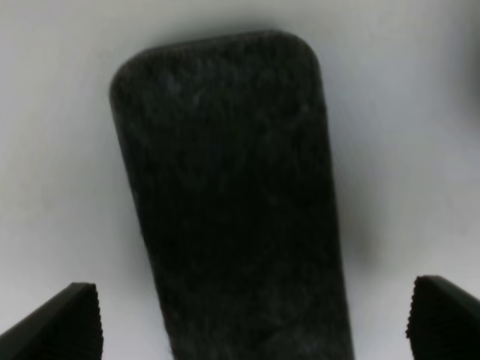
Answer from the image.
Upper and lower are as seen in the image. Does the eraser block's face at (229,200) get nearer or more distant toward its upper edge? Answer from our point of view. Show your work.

Normal (right, down, forward): x=0.04, y=0.27, z=-0.96
Result: Nearer

